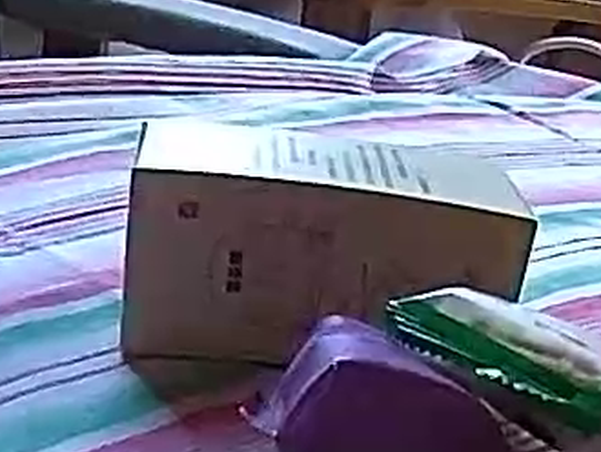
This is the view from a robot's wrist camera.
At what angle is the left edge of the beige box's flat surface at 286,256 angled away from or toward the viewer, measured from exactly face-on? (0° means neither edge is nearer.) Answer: toward the viewer by 3°
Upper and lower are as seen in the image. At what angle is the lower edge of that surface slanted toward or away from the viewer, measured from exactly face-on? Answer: away from the viewer by 19°
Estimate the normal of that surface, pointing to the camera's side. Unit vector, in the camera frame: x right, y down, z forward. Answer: x=0.06, y=0.30, z=-0.95
